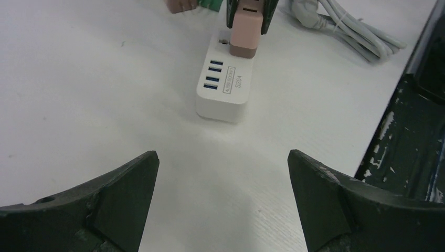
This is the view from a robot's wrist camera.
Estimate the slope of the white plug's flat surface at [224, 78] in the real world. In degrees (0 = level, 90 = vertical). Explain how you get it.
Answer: Normal (right, down, forward): (0.06, -0.45, -0.89)
Up: (0.07, -0.48, -0.88)
Result: 2 degrees
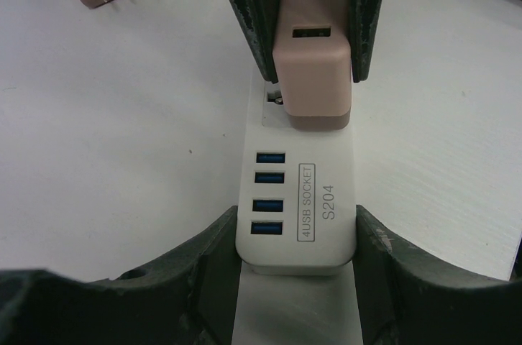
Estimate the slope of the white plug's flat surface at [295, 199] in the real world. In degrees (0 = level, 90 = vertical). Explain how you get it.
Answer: Normal (right, down, forward): (-0.15, -0.37, -0.92)
Up: (-0.14, -0.39, -0.91)
Result: 1 degree
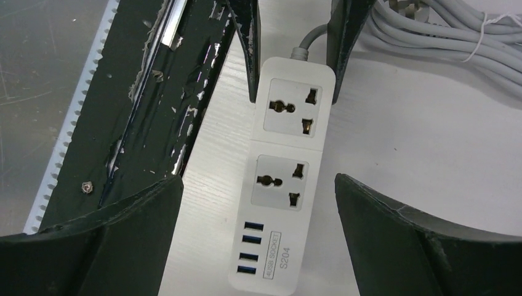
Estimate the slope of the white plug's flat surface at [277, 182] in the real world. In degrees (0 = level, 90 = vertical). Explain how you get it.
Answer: Normal (right, down, forward): (0.01, 0.08, -1.00)
Up: (-0.09, -0.07, -0.99)
Result: 10 degrees
